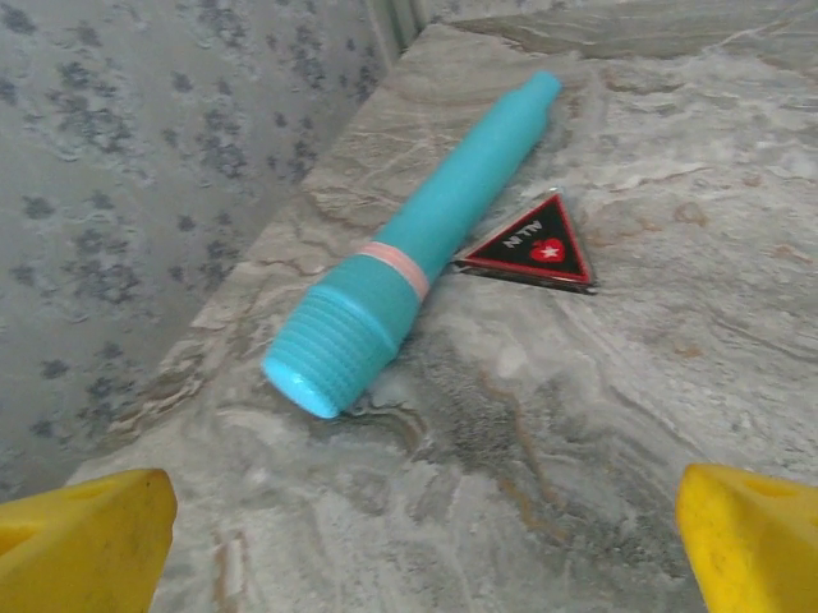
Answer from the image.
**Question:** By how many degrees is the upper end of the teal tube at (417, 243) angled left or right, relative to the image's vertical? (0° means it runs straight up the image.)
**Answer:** 39 degrees right.

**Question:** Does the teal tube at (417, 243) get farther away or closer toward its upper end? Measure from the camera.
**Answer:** Farther away.

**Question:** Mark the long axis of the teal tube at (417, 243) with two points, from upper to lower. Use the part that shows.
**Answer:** (554, 76) and (290, 399)

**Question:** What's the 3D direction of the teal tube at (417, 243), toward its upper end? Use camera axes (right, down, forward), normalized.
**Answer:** (0.53, -0.70, 0.47)

